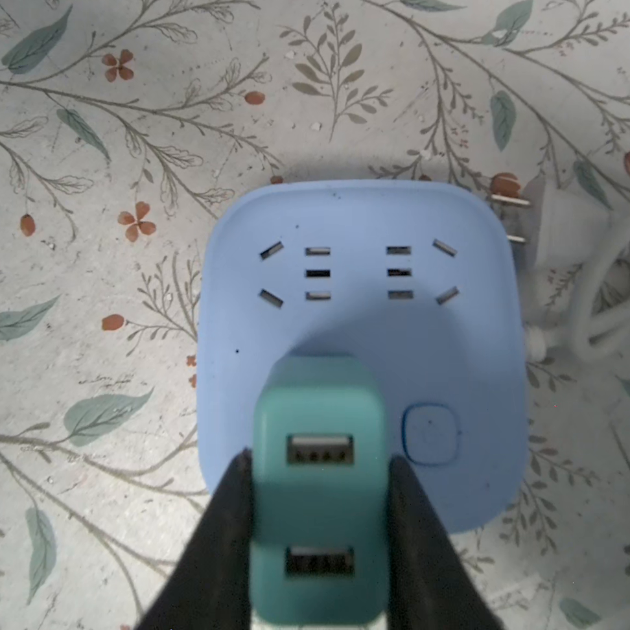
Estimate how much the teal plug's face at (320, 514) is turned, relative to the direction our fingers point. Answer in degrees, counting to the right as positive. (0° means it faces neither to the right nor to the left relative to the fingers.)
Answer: -1
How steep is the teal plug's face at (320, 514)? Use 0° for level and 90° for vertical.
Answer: 4°.
